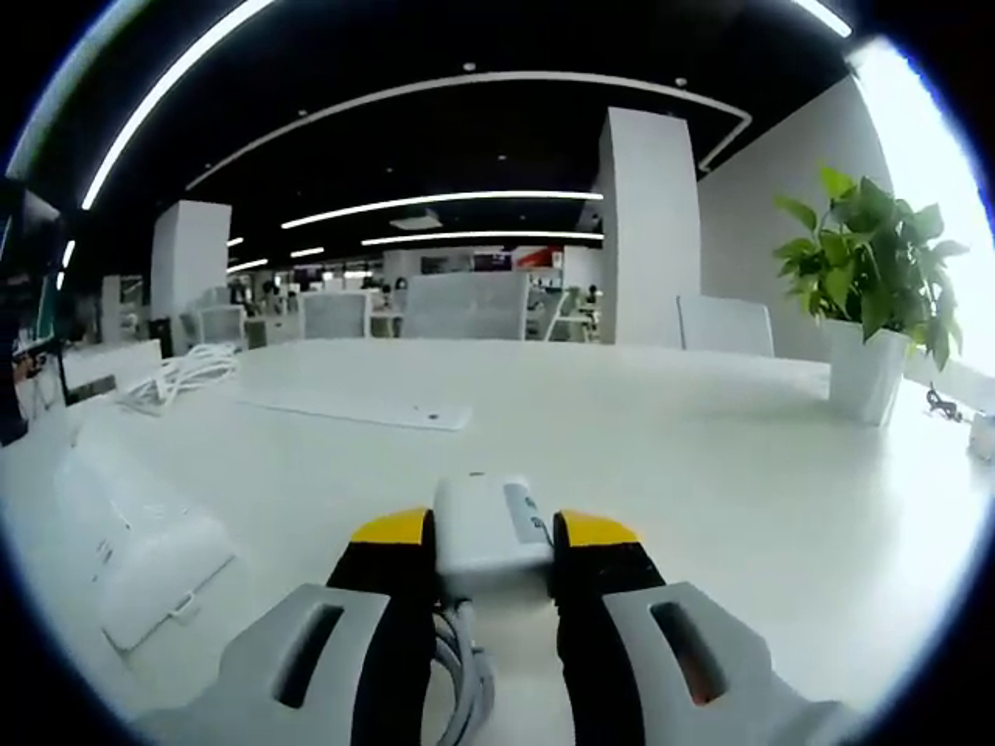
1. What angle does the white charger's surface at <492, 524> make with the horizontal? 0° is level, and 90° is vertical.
2 degrees
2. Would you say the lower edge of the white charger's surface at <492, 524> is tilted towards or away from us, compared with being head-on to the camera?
Towards
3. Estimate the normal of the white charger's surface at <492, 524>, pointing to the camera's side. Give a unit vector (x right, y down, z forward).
(0.00, -0.97, -0.26)
